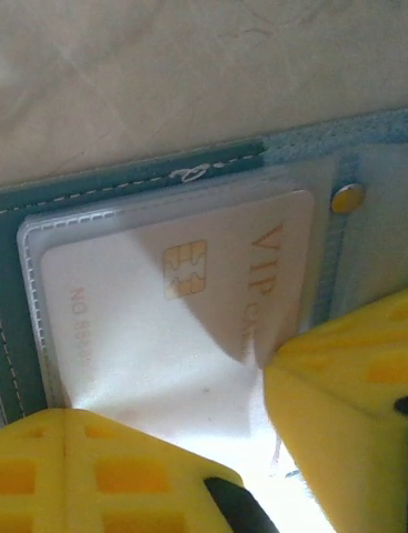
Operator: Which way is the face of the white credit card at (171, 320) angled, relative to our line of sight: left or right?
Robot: Right
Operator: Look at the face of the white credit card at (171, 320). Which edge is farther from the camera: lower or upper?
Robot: The lower edge
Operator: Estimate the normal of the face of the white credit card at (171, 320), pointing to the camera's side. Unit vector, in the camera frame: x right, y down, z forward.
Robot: x=0.49, y=0.40, z=-0.78
